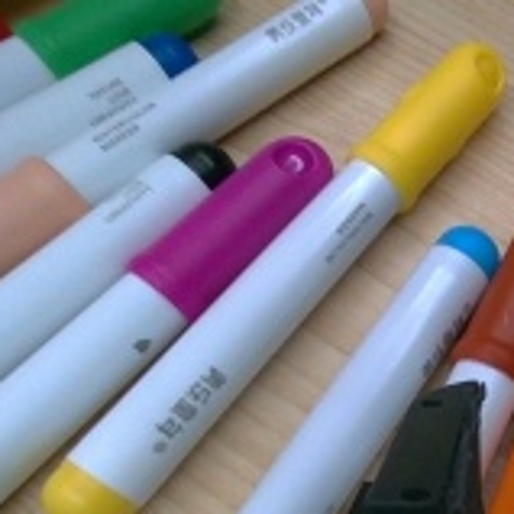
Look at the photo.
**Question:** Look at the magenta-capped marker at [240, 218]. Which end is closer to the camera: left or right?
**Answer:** left

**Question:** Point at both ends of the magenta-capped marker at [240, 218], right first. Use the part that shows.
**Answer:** [316, 145] and [161, 295]

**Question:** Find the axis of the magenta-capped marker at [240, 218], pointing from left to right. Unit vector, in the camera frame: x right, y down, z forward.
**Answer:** x=0.65, y=-0.70, z=0.29

